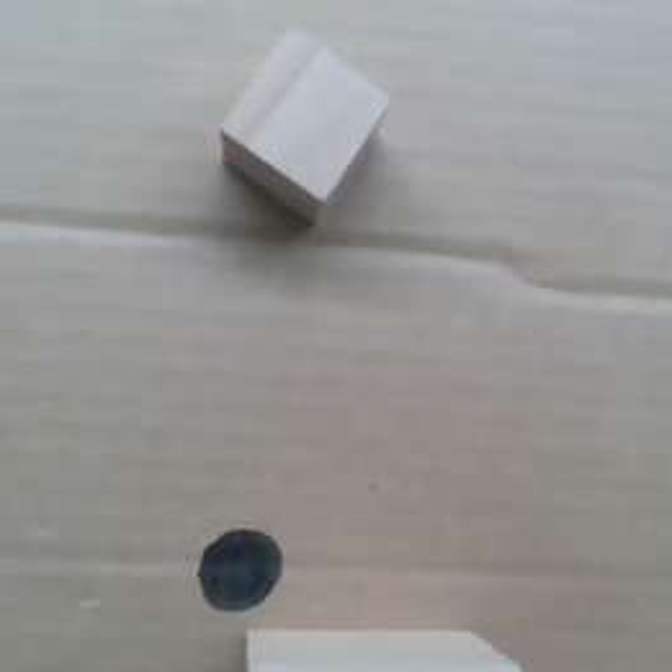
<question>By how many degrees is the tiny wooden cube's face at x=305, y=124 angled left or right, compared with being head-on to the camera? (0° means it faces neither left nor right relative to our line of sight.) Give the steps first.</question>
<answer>Normal (right, down, forward): (0.07, -0.11, -0.99)
Result: 2° right</answer>
